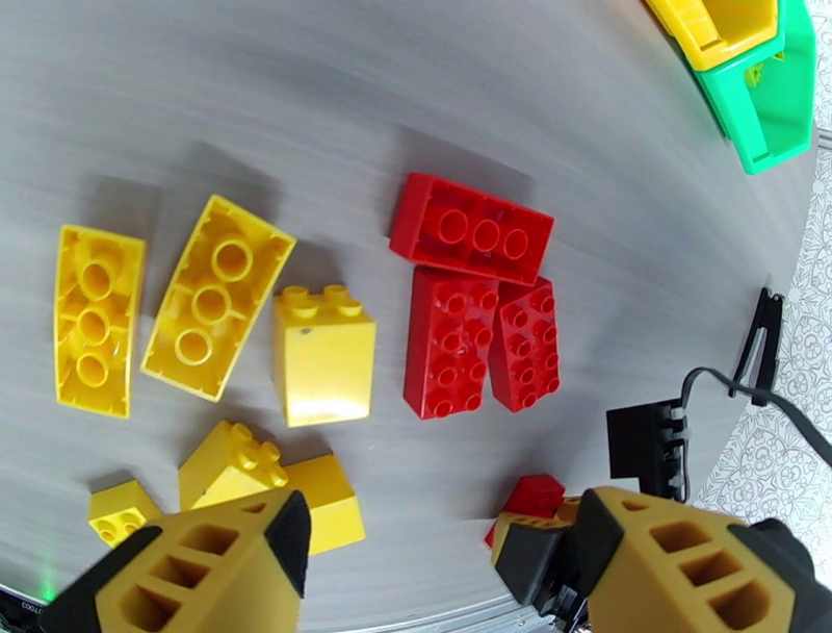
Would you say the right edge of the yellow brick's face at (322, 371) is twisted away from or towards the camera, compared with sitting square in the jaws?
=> away from the camera
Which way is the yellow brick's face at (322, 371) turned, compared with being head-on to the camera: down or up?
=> down
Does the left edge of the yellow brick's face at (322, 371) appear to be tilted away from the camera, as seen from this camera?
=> no
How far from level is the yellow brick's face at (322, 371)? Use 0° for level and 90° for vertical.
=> 1°
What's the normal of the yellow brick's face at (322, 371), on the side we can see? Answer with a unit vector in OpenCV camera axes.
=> x=0.45, y=0.35, z=-0.82
